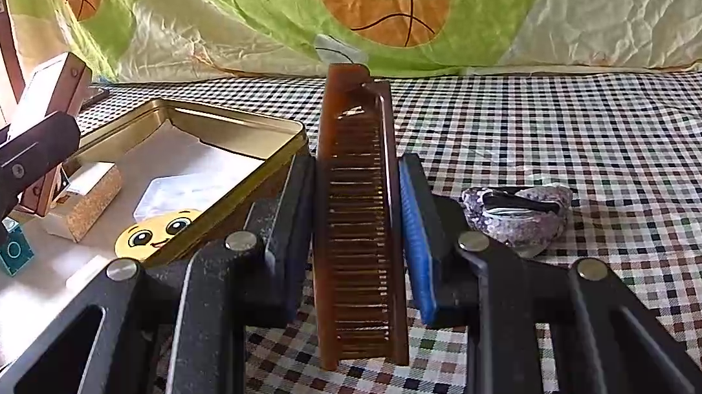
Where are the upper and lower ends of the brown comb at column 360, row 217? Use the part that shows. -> column 356, row 63 and column 364, row 369
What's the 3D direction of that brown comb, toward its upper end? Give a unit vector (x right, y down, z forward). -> [-0.02, -0.95, 0.31]
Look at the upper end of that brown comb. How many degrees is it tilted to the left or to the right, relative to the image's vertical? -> Left by 1 deg.
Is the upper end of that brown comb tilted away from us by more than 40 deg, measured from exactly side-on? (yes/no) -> No.
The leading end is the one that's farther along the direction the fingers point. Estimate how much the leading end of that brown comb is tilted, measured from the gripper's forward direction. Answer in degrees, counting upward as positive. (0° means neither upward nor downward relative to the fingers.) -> 38
